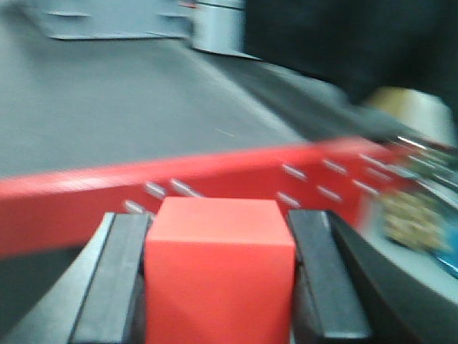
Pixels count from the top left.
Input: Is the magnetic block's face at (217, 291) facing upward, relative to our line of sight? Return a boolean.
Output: False
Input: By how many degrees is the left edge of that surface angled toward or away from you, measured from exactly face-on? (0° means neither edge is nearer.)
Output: 0 degrees
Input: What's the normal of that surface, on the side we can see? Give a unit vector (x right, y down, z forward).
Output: [0.03, 0.27, -0.96]
